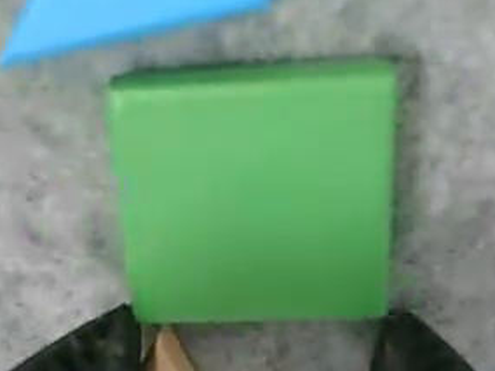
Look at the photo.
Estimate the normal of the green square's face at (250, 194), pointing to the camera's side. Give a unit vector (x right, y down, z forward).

[0.00, 0.45, -0.89]

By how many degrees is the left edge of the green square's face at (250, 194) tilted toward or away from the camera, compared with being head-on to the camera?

0 deg

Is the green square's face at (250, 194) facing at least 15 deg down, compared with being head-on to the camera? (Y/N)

Y

